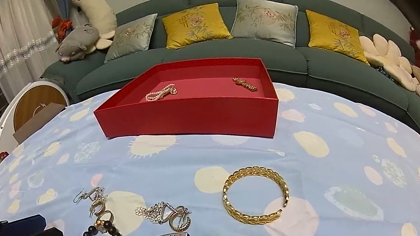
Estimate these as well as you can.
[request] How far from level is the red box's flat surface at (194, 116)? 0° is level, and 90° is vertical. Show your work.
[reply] Normal (right, down, forward): [-0.17, 0.51, -0.84]
Up: [-0.10, -0.87, -0.49]
Result: 89°
